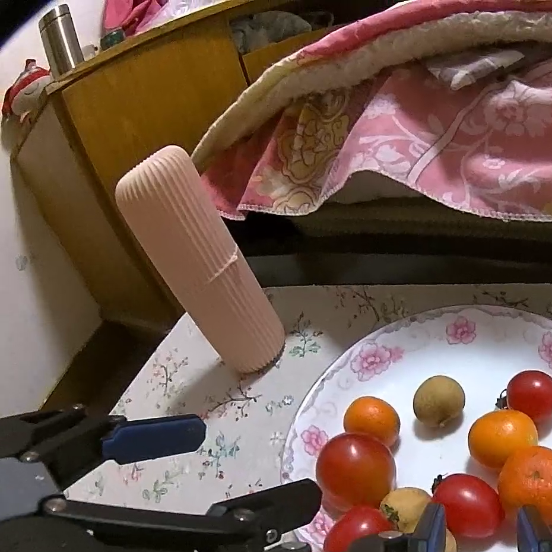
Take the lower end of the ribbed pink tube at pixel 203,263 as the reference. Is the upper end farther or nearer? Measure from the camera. Nearer
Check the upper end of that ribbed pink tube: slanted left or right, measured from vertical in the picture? Left
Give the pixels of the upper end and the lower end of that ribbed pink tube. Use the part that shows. 147,158 and 268,366
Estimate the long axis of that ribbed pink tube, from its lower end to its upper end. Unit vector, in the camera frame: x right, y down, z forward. [-0.43, -0.78, -0.45]
